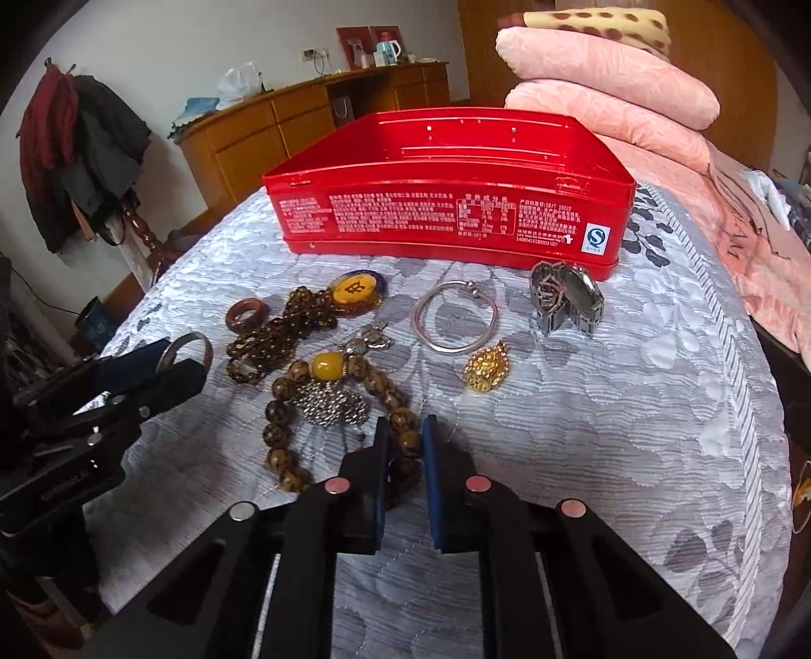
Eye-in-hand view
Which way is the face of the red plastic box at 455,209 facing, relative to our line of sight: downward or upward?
down
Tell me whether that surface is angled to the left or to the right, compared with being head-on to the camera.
left
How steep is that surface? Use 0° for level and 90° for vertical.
90°
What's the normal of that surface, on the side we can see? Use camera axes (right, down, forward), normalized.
x=-0.29, y=0.73, z=-0.62
